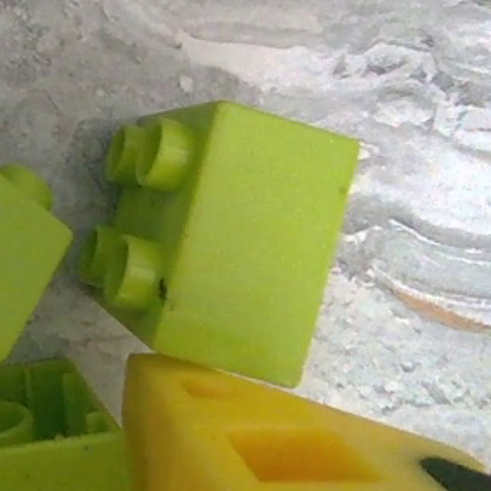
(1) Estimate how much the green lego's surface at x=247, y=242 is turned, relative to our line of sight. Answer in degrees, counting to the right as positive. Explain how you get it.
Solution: Normal (right, down, forward): (0.41, 0.11, -0.90)
Result: 25
